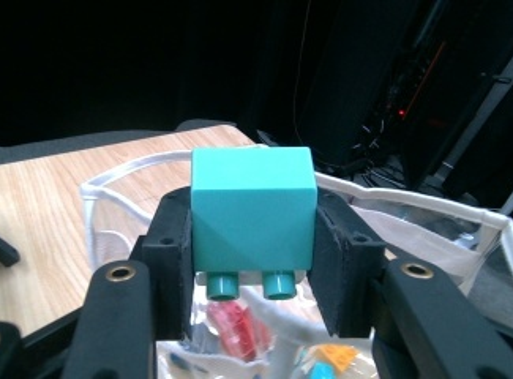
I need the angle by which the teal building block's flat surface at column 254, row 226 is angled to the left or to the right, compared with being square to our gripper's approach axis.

0°

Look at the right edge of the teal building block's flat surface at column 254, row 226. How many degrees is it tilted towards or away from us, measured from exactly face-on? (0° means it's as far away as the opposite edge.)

away from us by 6°

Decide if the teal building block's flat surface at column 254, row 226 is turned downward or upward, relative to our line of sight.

downward

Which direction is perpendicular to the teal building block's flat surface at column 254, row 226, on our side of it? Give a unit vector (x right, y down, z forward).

[0.11, 0.18, -0.98]

